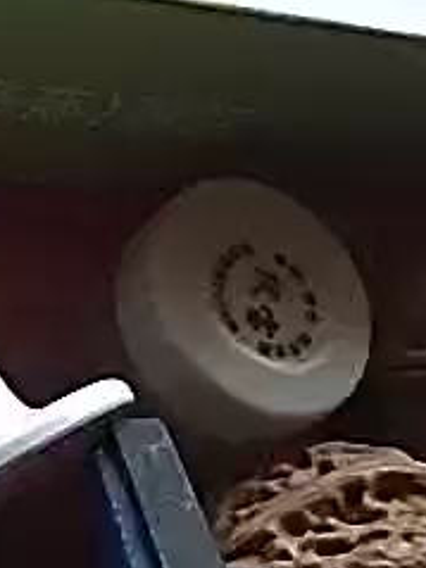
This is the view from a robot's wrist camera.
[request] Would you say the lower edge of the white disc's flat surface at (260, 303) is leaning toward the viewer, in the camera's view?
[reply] yes
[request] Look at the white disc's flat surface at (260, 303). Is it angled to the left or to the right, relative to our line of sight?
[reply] right
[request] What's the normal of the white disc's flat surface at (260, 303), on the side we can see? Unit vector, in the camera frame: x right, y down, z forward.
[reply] (0.52, -0.43, -0.74)
